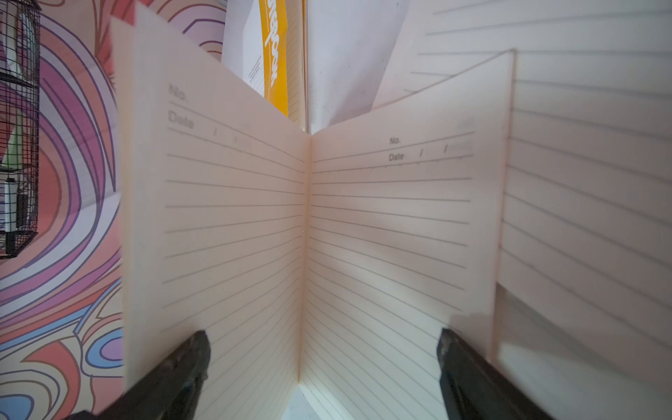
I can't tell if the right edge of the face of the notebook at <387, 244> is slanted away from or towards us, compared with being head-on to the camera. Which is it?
Towards
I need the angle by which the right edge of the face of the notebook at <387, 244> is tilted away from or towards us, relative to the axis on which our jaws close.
51° towards
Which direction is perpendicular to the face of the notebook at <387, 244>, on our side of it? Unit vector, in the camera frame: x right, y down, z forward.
(-0.75, -0.02, -0.66)
